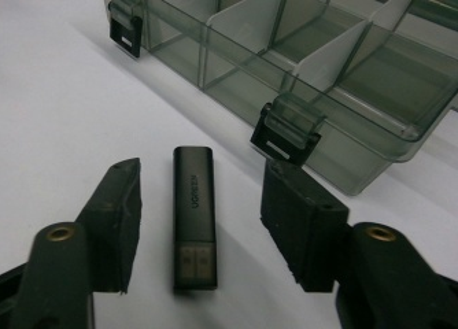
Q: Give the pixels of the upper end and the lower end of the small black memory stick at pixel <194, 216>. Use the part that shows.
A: <193, 147> and <196, 290>
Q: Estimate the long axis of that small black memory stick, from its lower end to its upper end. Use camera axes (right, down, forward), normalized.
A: x=-0.08, y=-0.83, z=0.55
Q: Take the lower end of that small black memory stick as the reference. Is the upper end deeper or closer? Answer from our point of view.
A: Deeper.
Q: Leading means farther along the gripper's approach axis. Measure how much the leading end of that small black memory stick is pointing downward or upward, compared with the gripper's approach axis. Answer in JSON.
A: {"direction": "up", "degrees": 39}
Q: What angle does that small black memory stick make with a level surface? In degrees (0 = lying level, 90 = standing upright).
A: 2 deg.
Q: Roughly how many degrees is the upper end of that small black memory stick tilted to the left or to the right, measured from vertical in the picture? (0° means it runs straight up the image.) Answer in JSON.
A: {"direction": "left", "degrees": 1}
